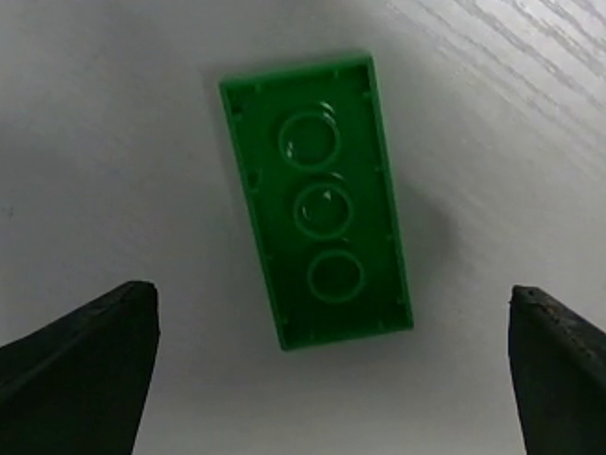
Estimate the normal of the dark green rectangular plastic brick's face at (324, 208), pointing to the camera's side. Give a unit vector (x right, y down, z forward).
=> [-0.03, 0.36, -0.93]
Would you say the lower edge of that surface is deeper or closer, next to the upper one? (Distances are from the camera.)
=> deeper
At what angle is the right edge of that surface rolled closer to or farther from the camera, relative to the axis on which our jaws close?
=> farther from the camera by 3°
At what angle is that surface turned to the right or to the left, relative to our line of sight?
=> 0°
